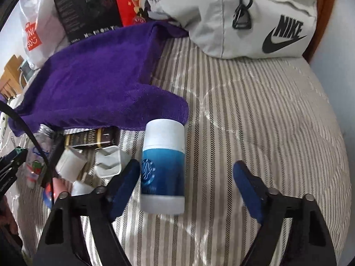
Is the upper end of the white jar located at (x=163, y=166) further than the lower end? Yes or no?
Yes
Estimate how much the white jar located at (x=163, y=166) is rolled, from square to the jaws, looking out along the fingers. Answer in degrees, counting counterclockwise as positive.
0
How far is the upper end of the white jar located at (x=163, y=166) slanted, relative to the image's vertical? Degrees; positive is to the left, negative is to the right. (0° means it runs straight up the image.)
-2
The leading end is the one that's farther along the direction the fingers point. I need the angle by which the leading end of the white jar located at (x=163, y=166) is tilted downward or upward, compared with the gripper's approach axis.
48 degrees up
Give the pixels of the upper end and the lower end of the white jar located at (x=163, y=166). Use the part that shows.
(x=165, y=119) and (x=162, y=214)
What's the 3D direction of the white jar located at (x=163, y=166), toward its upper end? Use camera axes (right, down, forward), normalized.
(0.02, -0.92, 0.40)
